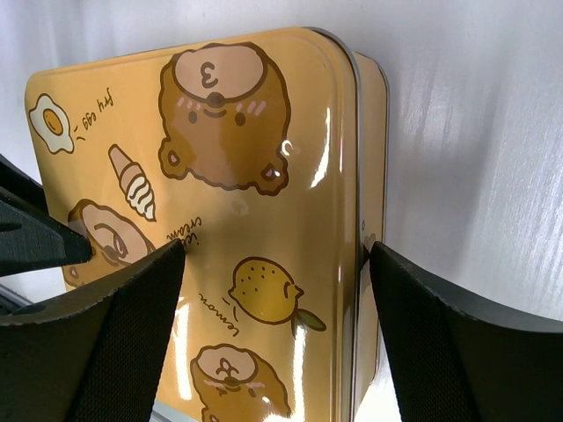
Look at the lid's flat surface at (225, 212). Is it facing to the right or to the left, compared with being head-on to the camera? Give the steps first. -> Normal (right, down, forward): (-0.48, 0.24, -0.84)
Result: Left
